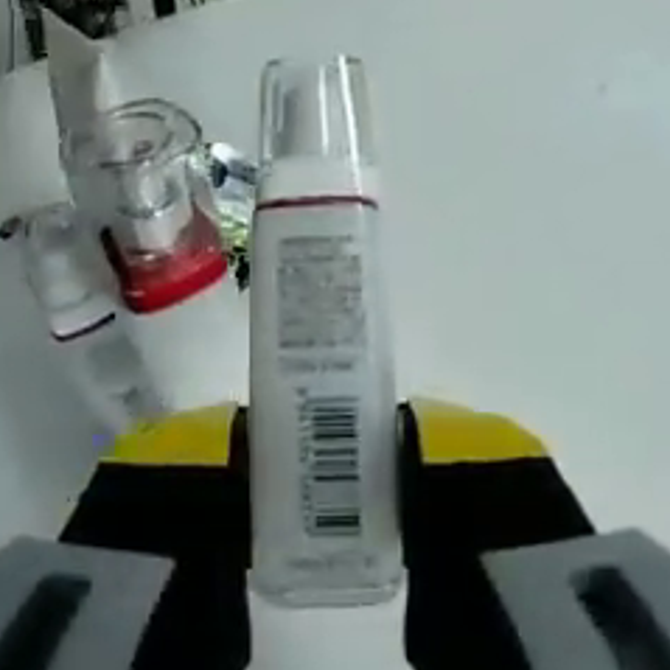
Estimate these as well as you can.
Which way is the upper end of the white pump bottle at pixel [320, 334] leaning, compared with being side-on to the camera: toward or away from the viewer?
Away.
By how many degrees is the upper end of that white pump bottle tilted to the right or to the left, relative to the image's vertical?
Left by 1 degree.
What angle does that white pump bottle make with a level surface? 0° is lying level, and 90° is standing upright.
24 degrees.
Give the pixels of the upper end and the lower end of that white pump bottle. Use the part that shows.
[316, 54] and [326, 608]
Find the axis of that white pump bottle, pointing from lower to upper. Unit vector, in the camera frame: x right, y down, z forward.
(-0.02, -0.97, 0.26)
